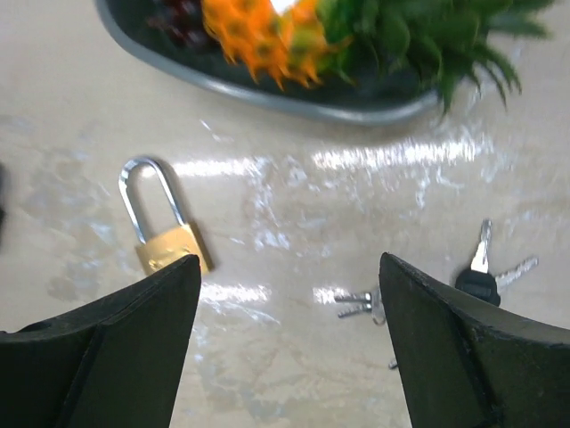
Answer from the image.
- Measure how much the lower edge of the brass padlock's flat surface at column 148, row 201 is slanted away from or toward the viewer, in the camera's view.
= 2° away from the viewer
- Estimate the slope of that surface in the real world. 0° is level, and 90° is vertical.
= 1°
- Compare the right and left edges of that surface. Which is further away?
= the left edge
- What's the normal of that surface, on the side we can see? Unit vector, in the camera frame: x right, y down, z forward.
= x=-0.22, y=0.06, z=-0.98
